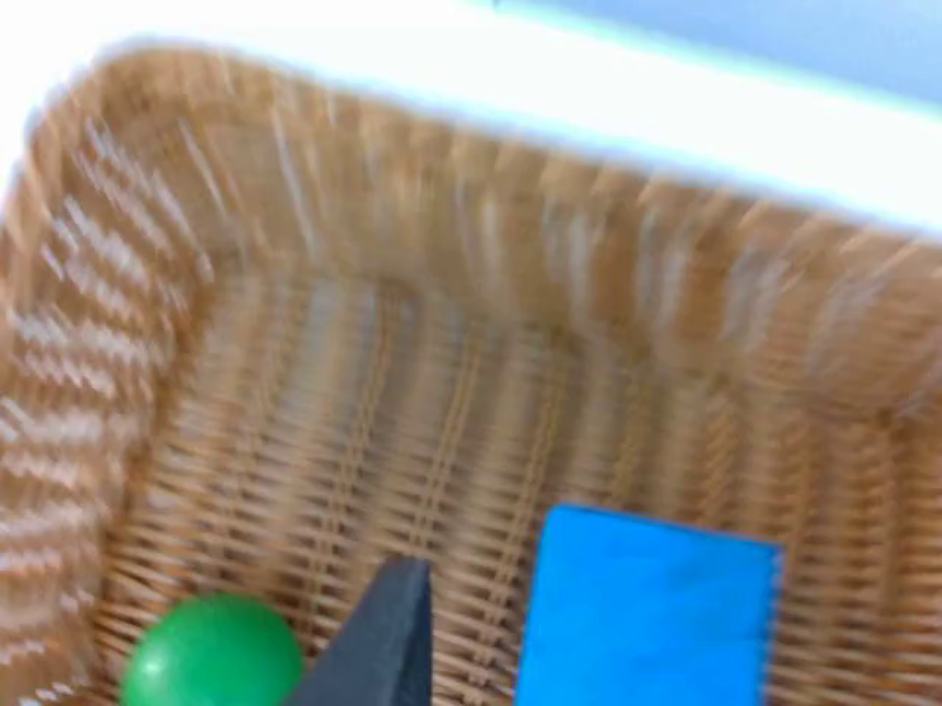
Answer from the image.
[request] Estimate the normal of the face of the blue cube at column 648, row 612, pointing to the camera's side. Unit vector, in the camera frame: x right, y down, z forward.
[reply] x=-0.04, y=-0.17, z=-0.98
